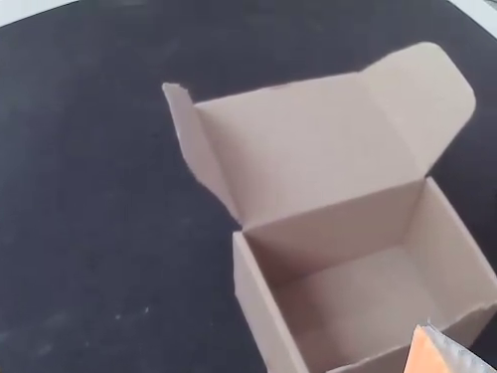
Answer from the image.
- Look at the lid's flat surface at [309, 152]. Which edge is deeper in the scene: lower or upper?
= the upper edge
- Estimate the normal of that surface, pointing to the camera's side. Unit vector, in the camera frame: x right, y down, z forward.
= [0.06, -0.55, -0.83]
